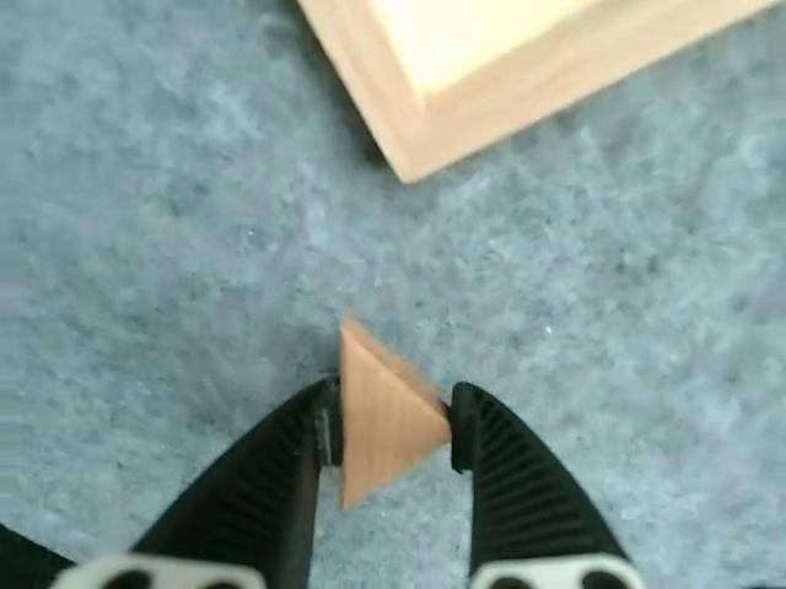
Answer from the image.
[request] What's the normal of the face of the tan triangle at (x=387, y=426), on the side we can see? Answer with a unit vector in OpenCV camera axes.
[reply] [-0.02, 0.31, -0.95]
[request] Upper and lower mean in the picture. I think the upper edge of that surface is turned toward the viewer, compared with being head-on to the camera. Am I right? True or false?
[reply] True.
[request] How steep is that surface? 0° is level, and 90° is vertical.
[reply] 15 deg.
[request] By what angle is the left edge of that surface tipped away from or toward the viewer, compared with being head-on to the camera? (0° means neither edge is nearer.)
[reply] 2 deg away.
